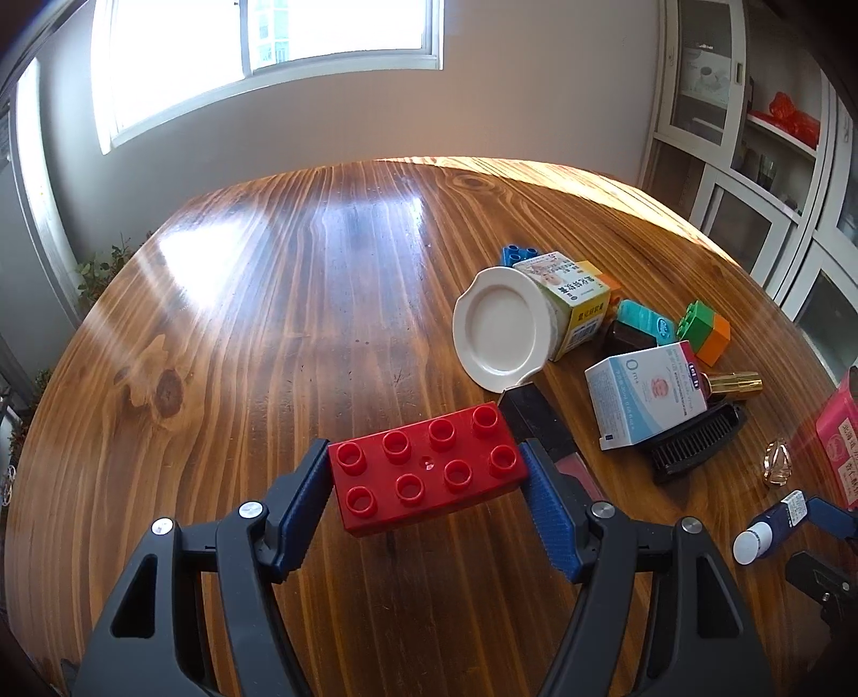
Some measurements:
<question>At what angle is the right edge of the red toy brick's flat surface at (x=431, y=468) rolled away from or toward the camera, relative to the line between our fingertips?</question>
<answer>1 degree toward</answer>
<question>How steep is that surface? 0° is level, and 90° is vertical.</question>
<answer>5 degrees</answer>
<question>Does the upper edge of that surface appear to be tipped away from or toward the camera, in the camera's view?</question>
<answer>away</answer>
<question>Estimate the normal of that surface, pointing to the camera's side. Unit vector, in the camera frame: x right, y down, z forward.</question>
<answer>[0.01, -0.64, -0.77]</answer>
